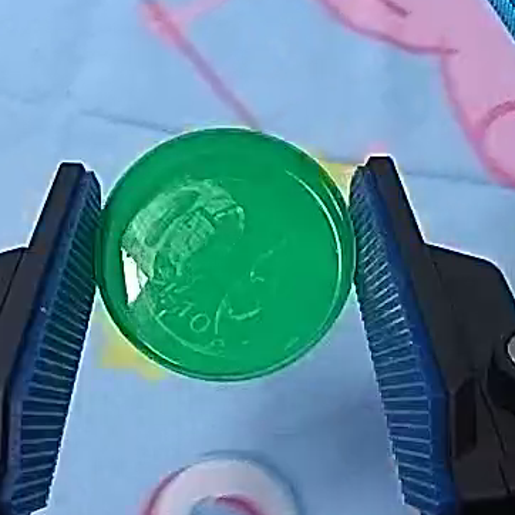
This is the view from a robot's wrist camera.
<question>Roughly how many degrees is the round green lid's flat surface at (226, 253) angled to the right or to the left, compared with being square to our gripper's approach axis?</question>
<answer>3 degrees to the left.</answer>
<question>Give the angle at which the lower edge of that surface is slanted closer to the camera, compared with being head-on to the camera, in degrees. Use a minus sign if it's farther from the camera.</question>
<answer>11</answer>
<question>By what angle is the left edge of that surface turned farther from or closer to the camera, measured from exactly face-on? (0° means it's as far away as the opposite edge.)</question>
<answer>1 degree farther from the camera.</answer>
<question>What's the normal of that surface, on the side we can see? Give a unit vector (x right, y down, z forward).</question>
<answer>x=0.01, y=-0.19, z=-0.98</answer>
